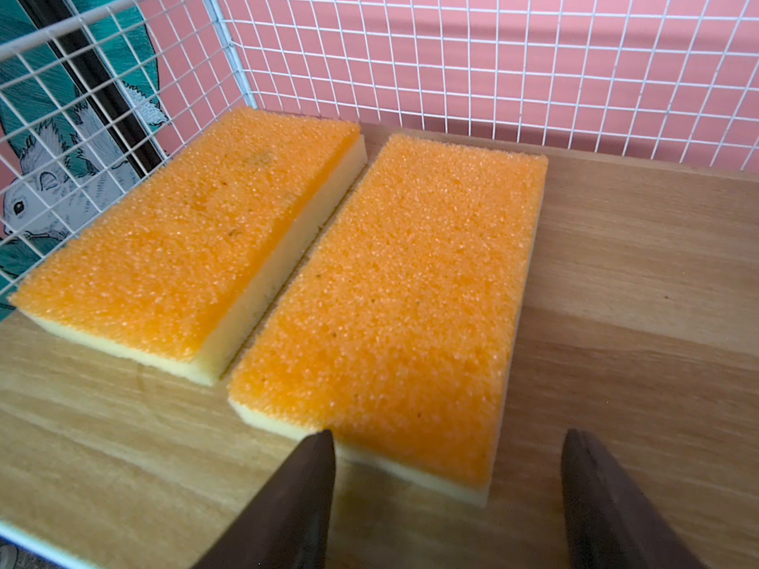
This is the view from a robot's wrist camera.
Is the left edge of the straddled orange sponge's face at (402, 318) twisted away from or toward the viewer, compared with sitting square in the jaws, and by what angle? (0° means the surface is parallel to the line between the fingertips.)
away from the viewer by 2°
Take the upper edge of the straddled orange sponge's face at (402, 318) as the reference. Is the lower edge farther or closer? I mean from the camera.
closer
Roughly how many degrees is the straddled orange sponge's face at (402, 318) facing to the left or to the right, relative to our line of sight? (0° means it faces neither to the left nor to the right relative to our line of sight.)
to the left by 7°
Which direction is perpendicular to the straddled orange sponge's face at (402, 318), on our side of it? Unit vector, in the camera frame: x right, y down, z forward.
(-0.15, -0.61, -0.78)
